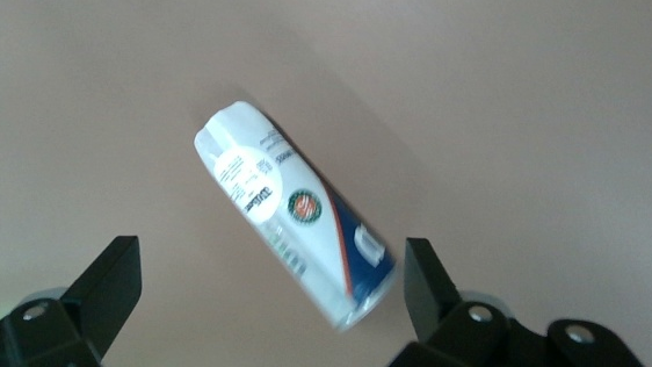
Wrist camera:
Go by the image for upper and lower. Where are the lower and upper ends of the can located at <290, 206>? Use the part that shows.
<372, 308> and <216, 113>

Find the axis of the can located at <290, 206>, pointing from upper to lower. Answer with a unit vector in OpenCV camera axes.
[0.65, 0.76, -0.09]

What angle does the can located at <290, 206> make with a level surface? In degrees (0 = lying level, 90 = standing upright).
3 degrees.

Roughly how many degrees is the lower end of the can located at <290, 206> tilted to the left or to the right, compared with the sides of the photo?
39 degrees right.

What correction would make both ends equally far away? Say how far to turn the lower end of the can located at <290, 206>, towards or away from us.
Turn it 6 degrees away from us.

